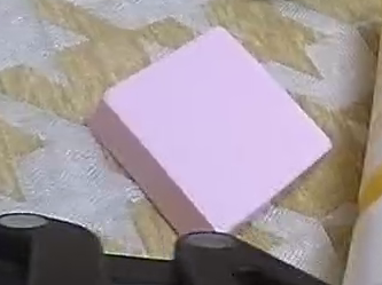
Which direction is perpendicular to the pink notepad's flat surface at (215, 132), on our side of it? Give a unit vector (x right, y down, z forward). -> x=0.34, y=-0.53, z=-0.78
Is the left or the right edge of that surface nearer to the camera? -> left
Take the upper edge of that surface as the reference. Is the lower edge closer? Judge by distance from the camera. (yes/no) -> yes
